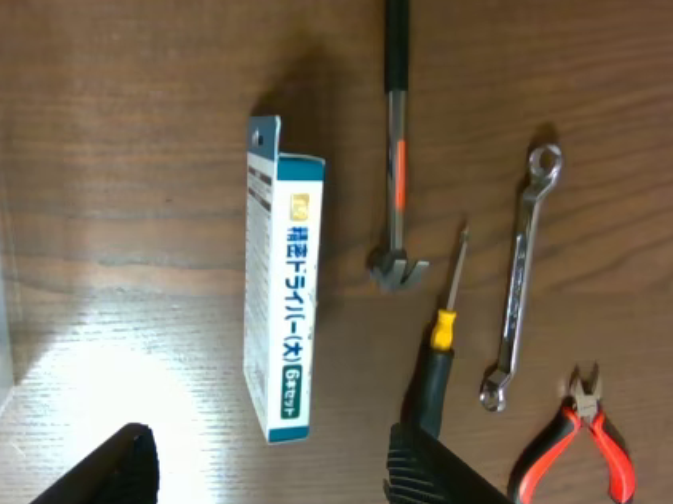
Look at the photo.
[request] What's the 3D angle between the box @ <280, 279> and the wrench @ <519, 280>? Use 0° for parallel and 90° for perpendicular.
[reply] 1°
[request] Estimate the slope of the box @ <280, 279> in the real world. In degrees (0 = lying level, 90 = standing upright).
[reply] 0°
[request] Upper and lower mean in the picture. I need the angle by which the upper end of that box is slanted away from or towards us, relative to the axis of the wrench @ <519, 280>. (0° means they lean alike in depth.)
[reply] 0°
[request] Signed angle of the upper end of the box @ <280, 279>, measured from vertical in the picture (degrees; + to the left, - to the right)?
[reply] -2
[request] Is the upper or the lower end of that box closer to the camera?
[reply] the upper end
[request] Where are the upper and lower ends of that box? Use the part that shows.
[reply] <286, 116> and <274, 442>
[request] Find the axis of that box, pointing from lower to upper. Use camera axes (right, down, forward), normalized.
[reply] x=0.06, y=-0.97, z=-0.22
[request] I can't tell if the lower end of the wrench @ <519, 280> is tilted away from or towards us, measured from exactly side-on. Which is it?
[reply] away from us
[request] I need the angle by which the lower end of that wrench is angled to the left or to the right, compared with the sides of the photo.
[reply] to the left by 10°
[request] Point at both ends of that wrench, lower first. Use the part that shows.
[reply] <496, 412> and <542, 143>
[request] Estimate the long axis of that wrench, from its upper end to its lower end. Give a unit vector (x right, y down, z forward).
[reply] x=-0.07, y=0.98, z=0.21
